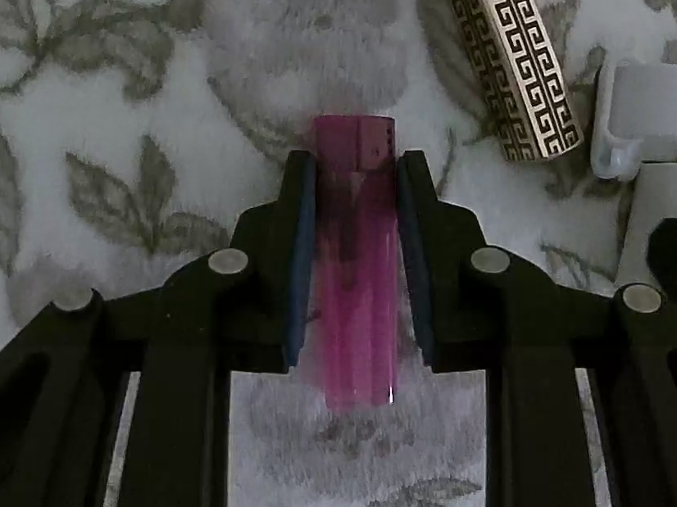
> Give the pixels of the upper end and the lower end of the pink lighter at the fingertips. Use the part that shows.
<357, 114> and <359, 411>
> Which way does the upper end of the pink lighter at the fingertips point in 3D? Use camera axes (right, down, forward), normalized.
[-0.01, -0.97, -0.23]
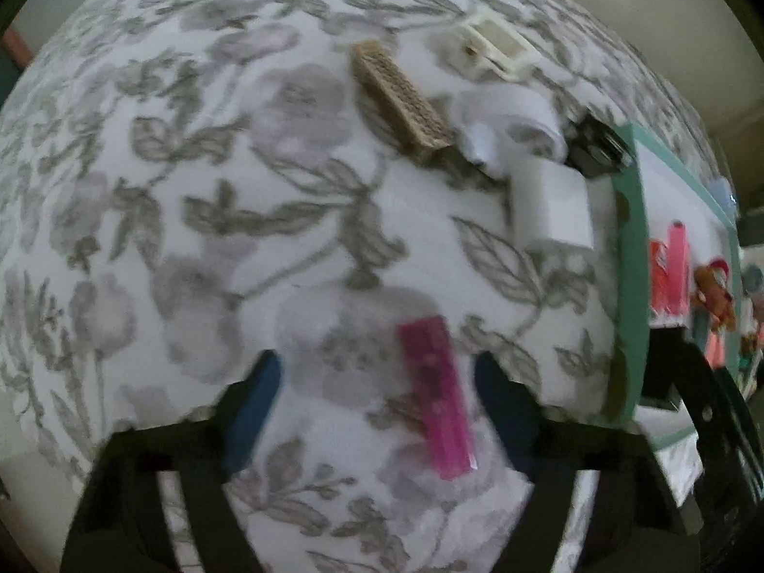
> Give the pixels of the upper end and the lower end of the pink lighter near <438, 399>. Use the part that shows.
<419, 319> and <456, 477>
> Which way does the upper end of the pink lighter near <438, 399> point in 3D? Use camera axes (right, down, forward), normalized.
[-0.26, -0.96, 0.06]
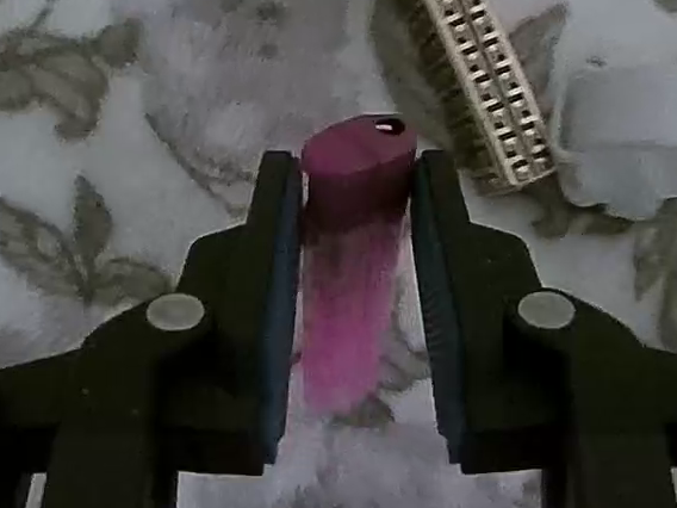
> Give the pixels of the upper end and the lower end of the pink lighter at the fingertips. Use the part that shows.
<362, 113> and <337, 414>
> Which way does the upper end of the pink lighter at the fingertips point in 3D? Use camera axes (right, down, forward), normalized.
[0.06, -0.80, -0.60]
